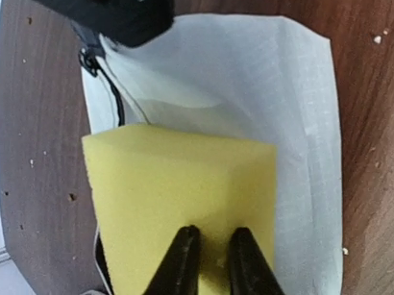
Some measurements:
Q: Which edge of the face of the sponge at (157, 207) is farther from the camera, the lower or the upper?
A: lower
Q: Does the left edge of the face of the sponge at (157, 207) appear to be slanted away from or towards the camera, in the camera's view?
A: away
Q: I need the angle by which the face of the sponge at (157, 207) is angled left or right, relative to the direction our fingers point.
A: left by 37 degrees
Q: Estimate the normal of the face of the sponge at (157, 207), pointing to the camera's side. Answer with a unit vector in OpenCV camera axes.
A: (-0.63, 0.25, -0.74)
